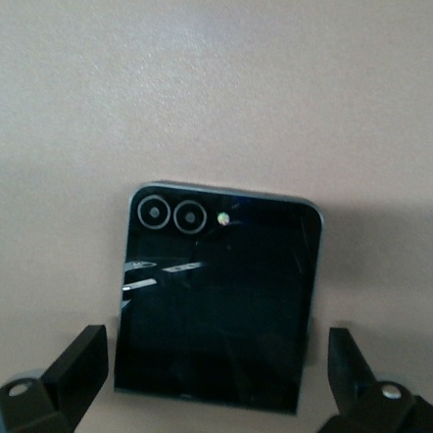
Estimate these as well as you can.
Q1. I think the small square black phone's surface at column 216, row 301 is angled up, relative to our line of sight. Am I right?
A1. no

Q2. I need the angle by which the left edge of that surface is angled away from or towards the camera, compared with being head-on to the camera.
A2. away by 5 degrees

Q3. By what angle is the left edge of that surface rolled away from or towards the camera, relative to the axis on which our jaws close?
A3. away by 1 degree

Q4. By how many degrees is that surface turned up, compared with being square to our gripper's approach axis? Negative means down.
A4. 2

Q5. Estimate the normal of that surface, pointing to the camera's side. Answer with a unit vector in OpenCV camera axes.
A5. x=-0.08, y=0.12, z=-0.99

